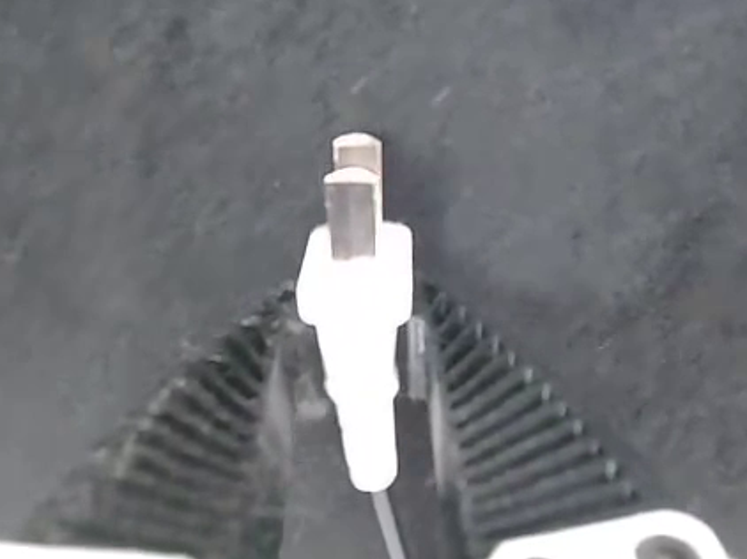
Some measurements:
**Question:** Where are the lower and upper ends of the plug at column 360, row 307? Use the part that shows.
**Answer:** column 370, row 493 and column 351, row 133

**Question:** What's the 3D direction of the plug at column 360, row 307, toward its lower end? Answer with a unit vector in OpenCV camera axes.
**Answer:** x=0.04, y=0.90, z=0.42

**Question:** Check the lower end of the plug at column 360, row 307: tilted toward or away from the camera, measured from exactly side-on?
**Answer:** Away.

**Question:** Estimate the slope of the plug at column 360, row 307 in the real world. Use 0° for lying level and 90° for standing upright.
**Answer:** 3°.

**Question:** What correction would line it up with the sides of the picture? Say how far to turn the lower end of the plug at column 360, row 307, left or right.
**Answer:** Turn it left by 3°.

